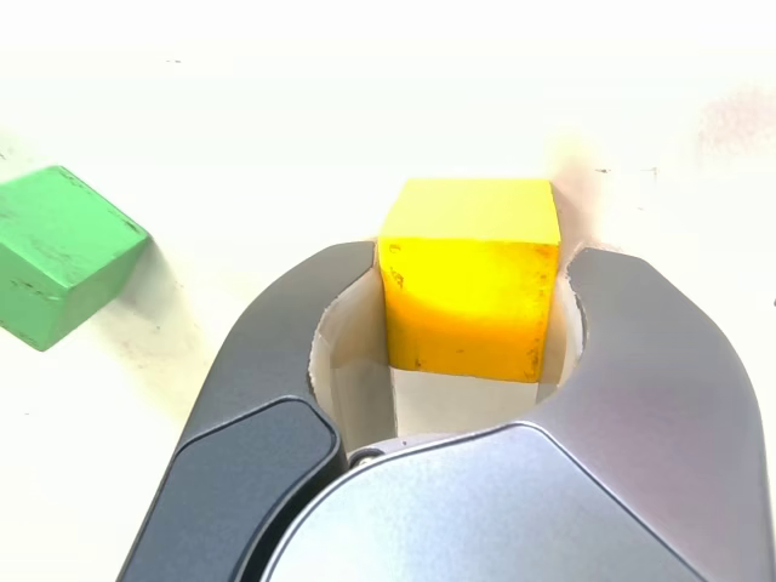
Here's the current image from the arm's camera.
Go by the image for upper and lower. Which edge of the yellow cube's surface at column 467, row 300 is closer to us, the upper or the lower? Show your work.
Normal (right, down, forward): (-0.22, 0.47, -0.86)
Result: upper
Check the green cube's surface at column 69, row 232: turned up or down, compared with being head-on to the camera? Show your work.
Normal (right, down, forward): (0.63, -0.56, -0.54)
Result: up
